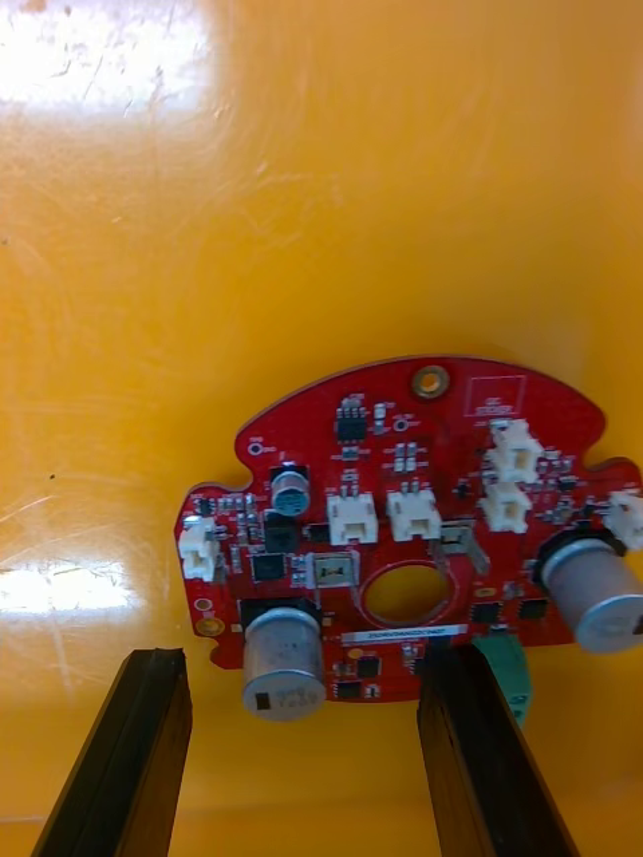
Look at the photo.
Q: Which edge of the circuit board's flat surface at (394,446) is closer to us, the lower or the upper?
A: Upper.
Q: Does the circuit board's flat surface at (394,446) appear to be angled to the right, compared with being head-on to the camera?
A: Yes.
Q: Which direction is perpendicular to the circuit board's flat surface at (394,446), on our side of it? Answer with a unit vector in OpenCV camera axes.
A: [0.09, 0.48, -0.87]
